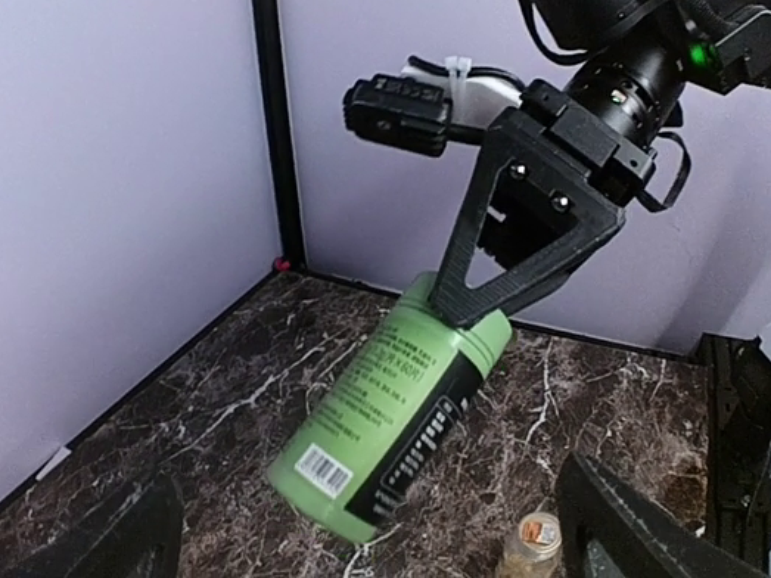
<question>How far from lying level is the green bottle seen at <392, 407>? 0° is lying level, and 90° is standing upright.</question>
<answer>29°</answer>
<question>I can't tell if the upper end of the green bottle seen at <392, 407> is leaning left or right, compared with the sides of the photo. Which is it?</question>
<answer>right</answer>
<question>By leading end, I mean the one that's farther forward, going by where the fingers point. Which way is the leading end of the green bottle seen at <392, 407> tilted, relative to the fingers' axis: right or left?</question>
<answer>right</answer>
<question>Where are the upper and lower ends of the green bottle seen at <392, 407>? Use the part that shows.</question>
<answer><467, 290> and <312, 520></answer>
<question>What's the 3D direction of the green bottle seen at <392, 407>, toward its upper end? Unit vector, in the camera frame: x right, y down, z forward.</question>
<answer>(0.54, -0.80, 0.26)</answer>
